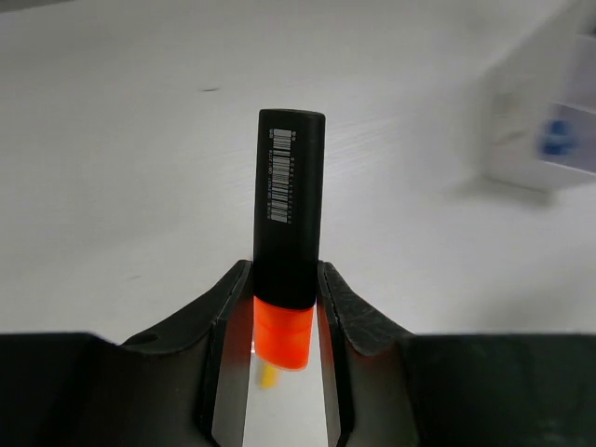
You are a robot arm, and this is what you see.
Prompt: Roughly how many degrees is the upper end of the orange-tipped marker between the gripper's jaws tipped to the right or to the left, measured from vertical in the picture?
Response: Right by 4 deg

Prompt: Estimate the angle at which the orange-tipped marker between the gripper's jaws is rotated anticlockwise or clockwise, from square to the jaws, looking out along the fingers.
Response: Clockwise by 5 deg

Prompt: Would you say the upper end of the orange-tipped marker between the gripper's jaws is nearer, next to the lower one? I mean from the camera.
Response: Yes

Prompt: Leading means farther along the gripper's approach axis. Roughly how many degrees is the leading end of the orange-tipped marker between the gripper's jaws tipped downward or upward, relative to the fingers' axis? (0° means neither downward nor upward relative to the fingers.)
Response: Up by 57 deg

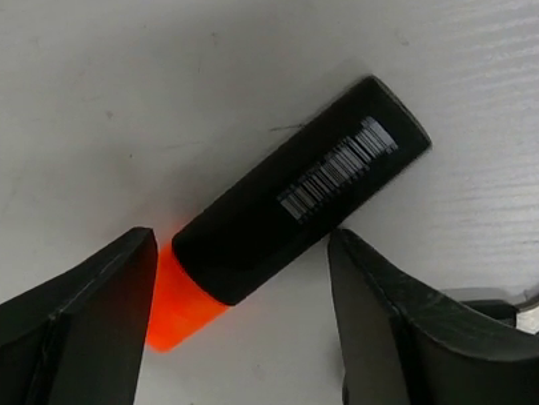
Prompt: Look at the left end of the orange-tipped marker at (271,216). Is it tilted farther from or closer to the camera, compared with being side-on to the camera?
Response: Farther

